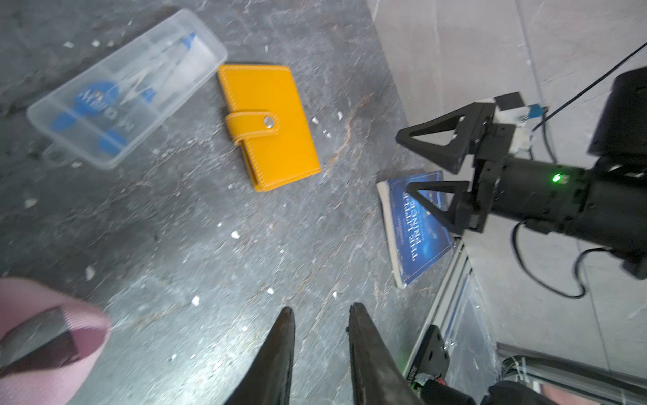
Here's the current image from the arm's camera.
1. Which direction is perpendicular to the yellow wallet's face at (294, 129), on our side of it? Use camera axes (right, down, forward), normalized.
(0.62, -0.16, -0.77)
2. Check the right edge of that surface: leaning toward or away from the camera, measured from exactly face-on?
Away from the camera.
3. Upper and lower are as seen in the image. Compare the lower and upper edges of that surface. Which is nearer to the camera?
The lower edge.
